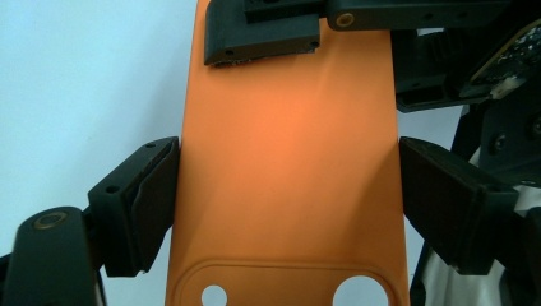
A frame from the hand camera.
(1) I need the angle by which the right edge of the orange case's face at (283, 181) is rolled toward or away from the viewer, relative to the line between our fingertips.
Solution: 1° toward the viewer.
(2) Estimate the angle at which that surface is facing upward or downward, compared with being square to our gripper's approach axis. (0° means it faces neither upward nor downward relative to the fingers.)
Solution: 26° upward.
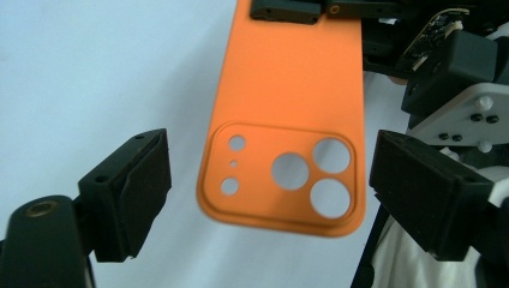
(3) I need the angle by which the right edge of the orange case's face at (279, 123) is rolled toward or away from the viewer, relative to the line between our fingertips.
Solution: 1° toward the viewer.
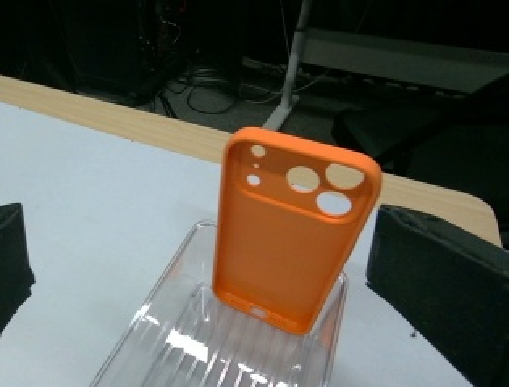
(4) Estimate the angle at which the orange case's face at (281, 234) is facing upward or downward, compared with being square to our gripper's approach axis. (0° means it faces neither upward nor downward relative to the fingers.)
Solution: 24° downward.
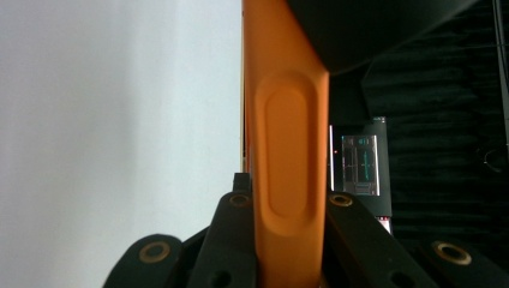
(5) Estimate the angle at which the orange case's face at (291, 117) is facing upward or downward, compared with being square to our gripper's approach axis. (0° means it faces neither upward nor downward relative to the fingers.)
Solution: 1° downward.
